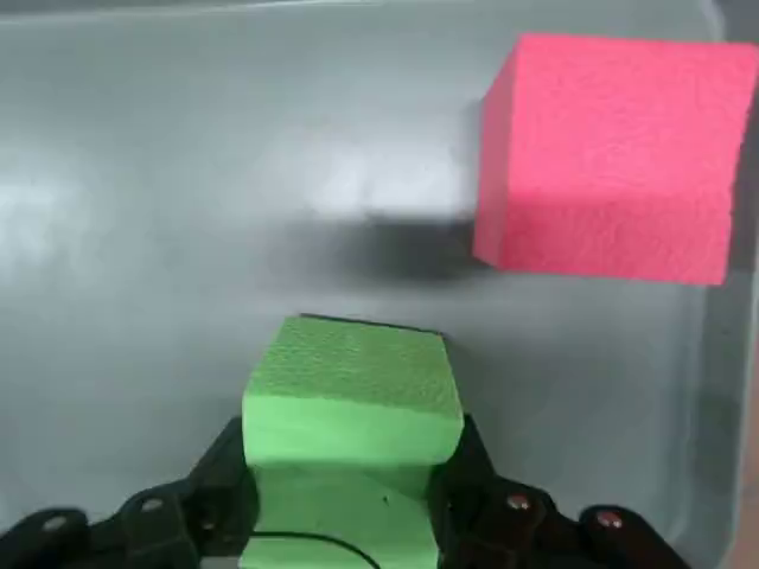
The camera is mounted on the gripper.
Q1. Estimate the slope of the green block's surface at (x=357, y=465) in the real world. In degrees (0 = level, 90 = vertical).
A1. 9 degrees

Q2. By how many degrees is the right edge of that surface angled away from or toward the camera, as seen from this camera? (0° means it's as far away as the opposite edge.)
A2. 2 degrees toward

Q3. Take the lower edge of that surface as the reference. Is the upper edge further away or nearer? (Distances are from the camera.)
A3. nearer

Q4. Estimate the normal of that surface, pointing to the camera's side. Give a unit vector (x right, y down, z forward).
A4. x=0.01, y=0.25, z=-0.97

